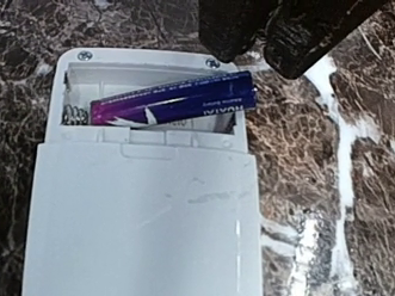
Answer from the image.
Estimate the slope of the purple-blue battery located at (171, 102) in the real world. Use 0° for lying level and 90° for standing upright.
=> 14°
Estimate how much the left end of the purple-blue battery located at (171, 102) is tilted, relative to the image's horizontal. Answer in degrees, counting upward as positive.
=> -10
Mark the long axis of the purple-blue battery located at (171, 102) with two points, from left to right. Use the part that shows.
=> (89, 118) and (255, 90)
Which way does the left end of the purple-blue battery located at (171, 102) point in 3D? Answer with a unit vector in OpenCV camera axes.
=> (-0.99, 0.16, -0.02)
